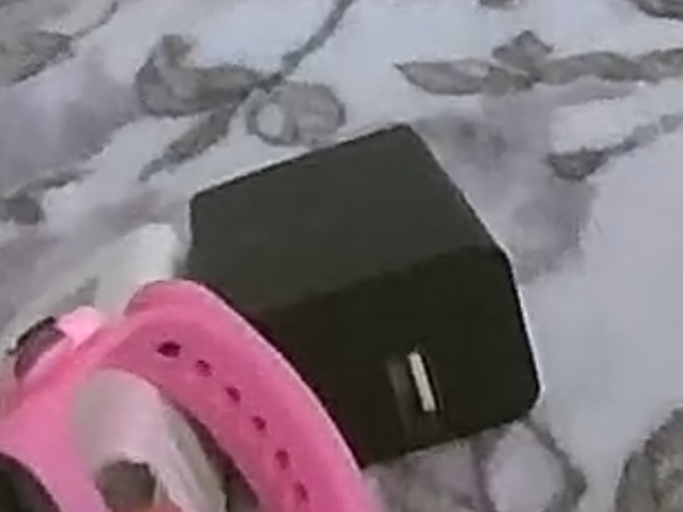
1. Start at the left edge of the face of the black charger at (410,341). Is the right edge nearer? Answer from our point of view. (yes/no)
no
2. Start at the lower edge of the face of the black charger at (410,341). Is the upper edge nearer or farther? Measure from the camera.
nearer
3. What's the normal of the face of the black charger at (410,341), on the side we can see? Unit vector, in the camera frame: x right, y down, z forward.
x=0.11, y=0.40, z=-0.91
